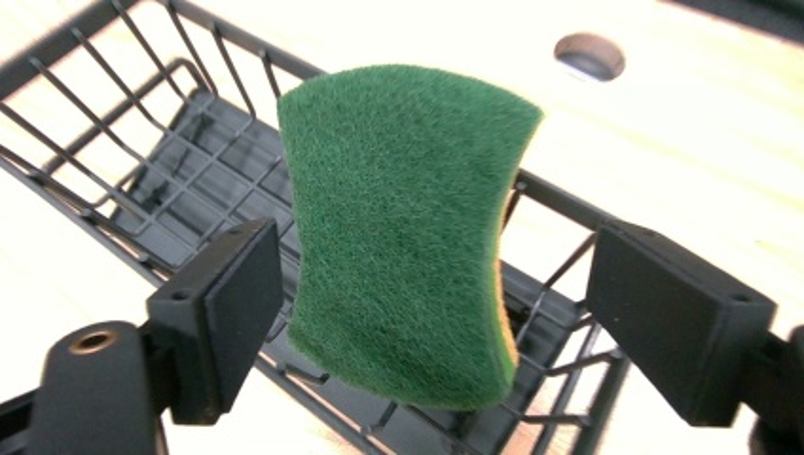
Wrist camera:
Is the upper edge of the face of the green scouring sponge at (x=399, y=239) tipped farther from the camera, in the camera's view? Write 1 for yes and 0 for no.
0
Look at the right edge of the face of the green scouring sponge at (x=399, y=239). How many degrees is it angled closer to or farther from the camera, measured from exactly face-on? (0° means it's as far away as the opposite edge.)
Closer by 20 deg.
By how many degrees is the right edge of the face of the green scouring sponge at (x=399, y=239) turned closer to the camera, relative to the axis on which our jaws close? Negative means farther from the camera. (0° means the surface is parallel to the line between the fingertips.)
19
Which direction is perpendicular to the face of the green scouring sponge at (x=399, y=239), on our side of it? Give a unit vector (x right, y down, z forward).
[-0.32, 0.20, -0.93]
